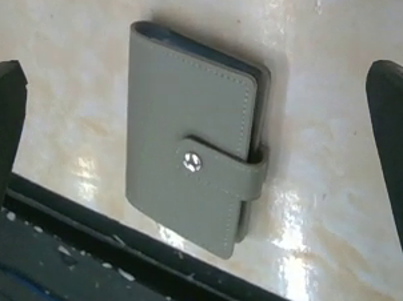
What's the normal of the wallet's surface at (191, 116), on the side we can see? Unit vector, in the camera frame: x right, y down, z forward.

(-0.60, 0.43, -0.67)

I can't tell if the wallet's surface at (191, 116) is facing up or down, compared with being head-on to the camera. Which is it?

Down.

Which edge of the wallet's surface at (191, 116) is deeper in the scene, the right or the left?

Left.

